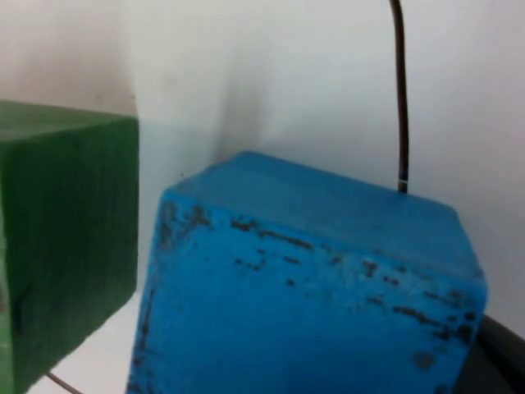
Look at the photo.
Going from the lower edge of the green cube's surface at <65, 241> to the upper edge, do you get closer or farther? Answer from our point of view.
Closer.
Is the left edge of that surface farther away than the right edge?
No.
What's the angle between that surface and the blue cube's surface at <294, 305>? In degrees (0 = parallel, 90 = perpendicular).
89°.
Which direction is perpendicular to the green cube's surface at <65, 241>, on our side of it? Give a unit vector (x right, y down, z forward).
(0.97, 0.13, -0.18)
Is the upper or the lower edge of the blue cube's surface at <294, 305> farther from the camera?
Lower.
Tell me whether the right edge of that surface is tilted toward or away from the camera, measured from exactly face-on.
Toward.
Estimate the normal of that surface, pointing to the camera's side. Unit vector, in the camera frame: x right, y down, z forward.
(-0.19, 0.24, -0.95)
